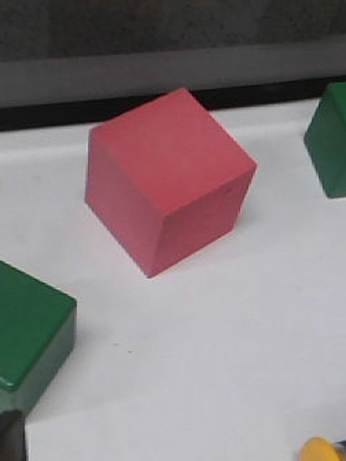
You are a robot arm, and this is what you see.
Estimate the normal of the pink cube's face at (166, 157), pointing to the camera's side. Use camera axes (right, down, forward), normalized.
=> x=0.13, y=-0.55, z=-0.83
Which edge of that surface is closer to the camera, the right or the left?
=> left
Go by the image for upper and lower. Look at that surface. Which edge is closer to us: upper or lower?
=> lower
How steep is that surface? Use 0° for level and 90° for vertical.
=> 1°
